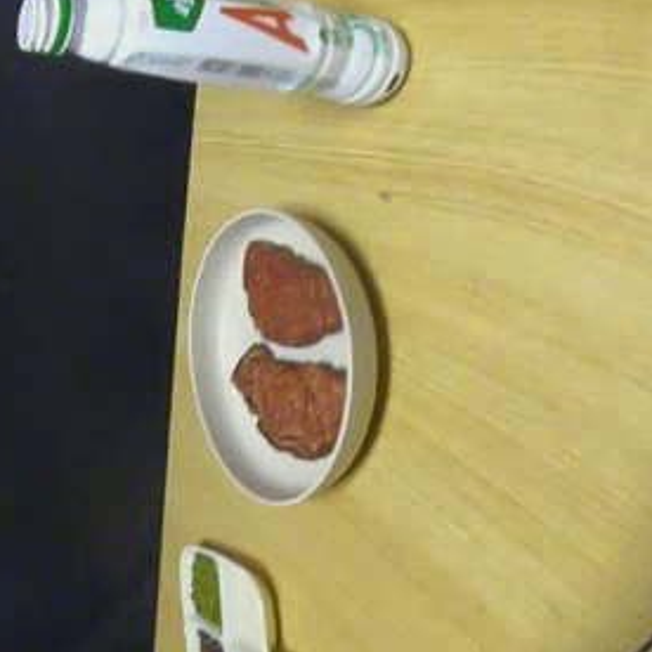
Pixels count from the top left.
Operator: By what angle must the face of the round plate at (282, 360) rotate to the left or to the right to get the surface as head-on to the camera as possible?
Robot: turn it to the right by 59°
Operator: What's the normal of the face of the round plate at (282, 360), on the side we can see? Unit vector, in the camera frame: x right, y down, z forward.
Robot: (-0.83, 0.03, -0.56)
